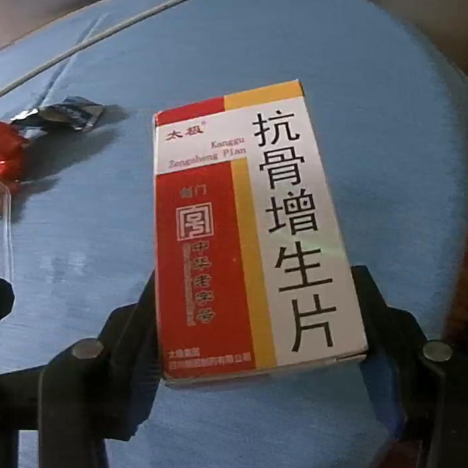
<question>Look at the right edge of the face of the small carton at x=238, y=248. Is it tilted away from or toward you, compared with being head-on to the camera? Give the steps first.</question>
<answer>Normal (right, down, forward): (-0.19, -0.44, -0.88)
Result: Toward.</answer>
